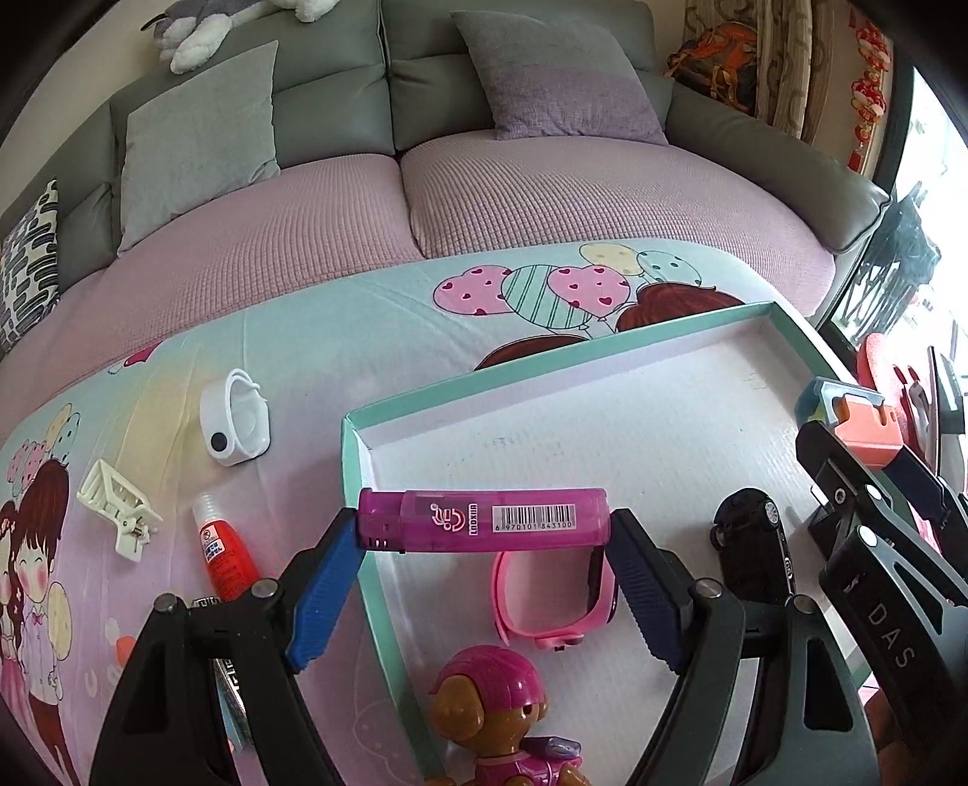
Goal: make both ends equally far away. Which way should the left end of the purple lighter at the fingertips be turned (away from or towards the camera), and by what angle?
Turn it away from the camera by 2°.
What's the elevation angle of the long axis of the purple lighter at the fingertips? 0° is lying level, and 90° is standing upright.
4°.
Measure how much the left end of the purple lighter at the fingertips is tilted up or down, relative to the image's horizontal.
Down by 2°.
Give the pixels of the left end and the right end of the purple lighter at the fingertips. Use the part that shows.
[357, 522] and [609, 515]
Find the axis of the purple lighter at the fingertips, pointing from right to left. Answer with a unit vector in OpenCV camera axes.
[-1.00, 0.02, -0.05]
